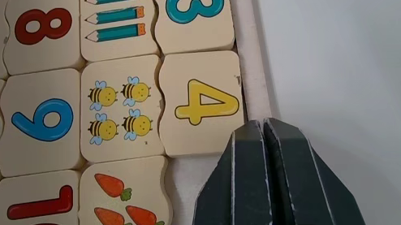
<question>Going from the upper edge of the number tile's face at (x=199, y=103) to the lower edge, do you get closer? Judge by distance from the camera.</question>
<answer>Yes.</answer>
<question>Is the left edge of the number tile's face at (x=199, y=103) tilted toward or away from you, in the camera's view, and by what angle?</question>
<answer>Away by 7 degrees.</answer>
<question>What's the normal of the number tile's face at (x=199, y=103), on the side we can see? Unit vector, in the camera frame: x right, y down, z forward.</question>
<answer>[-0.12, -0.25, -0.96]</answer>
